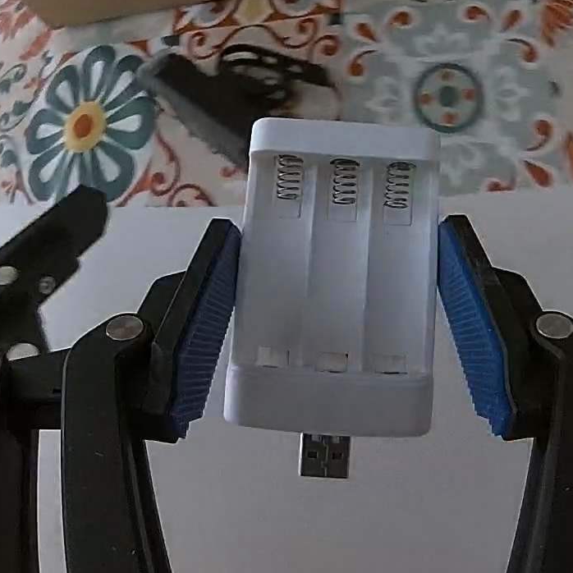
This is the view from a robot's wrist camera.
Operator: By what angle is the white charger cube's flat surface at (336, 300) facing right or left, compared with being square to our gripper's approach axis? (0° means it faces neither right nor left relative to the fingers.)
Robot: 0 degrees
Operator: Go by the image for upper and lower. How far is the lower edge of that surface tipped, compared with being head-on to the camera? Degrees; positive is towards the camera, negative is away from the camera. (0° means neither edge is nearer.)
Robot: 2
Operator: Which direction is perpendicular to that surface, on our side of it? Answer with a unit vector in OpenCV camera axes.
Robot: [-0.10, -0.06, -0.99]
